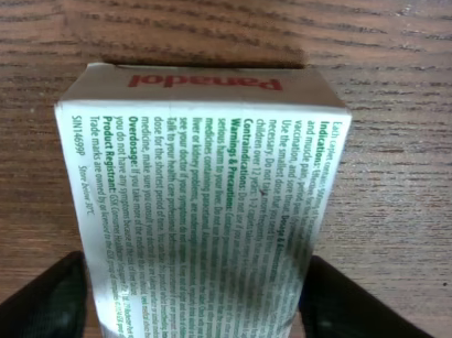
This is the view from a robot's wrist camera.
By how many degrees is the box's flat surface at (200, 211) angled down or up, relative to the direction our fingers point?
5 deg down.
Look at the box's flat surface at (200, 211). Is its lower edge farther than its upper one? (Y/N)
Y
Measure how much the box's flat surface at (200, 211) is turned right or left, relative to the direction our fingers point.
2 deg right.
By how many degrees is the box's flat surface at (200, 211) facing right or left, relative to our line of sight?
1 deg right.
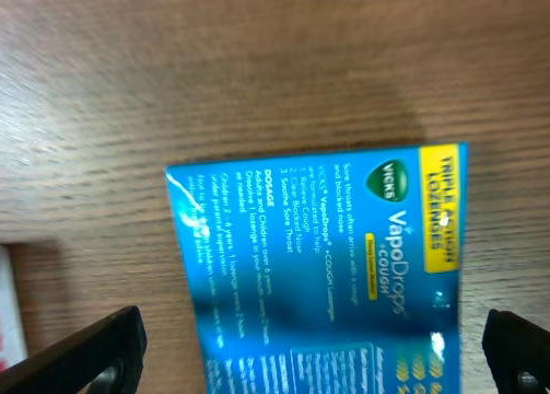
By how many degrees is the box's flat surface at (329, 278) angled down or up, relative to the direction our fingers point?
15 deg up.
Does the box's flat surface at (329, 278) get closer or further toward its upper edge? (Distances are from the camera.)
Closer.
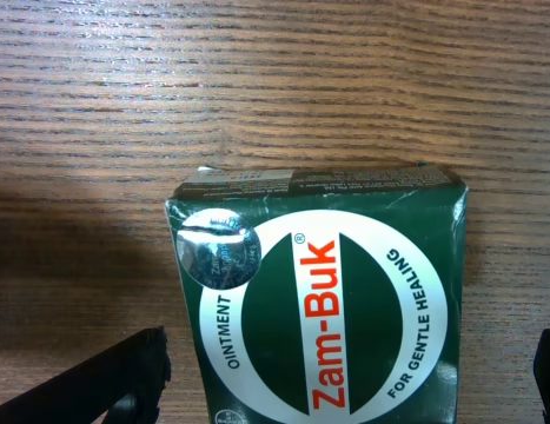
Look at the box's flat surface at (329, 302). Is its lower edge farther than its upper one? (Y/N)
Y
